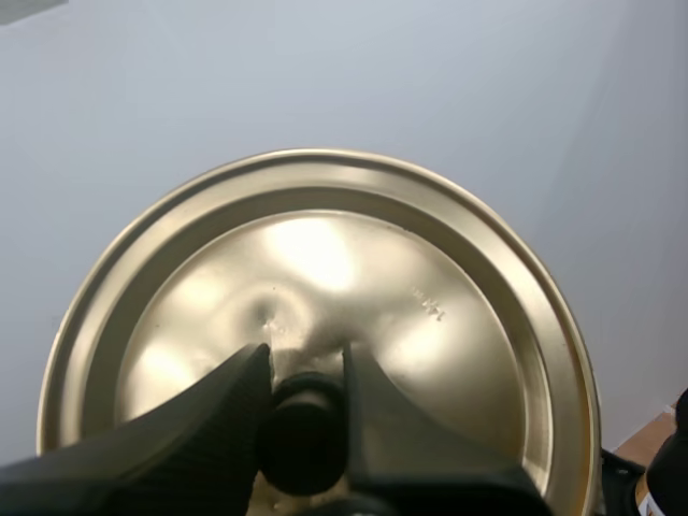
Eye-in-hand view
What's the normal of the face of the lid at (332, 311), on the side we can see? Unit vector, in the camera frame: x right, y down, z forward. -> (-0.05, -0.10, -0.99)
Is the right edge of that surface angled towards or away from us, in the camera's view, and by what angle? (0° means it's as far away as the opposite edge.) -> 4° towards us.
